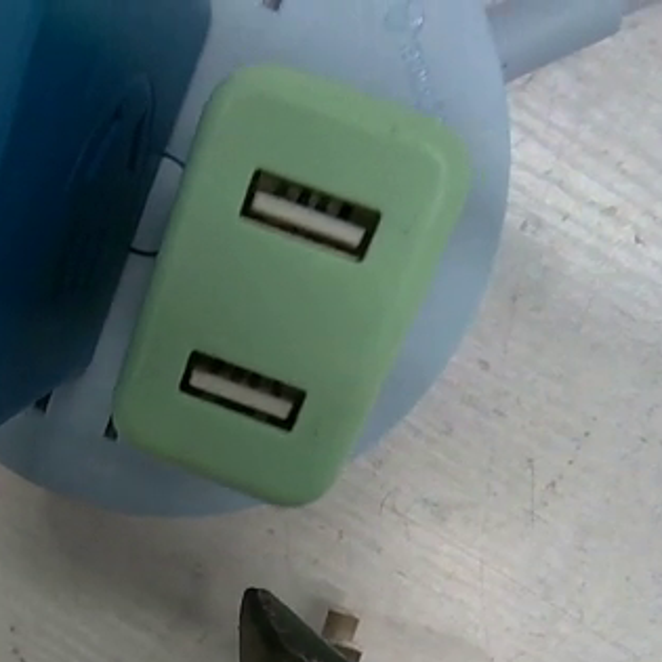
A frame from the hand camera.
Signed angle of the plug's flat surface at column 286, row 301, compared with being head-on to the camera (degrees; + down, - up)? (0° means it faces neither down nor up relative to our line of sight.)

7

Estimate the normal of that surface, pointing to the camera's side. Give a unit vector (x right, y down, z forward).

(0.02, 0.15, -0.99)

